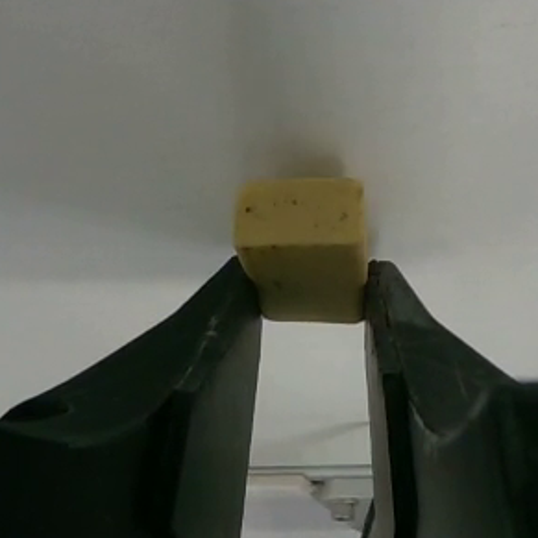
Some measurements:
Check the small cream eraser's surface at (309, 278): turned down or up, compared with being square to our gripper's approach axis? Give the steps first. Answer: Normal (right, down, forward): x=-0.07, y=0.91, z=-0.40
Fingers: x=0.06, y=-0.84, z=0.55
Result: Down
